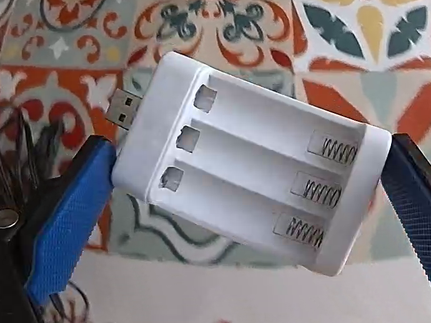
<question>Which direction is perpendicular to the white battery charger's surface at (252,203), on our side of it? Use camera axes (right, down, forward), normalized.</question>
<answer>(-0.17, 0.00, -0.99)</answer>
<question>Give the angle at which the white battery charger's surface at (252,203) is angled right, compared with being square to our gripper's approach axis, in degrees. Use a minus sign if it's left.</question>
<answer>-6</answer>
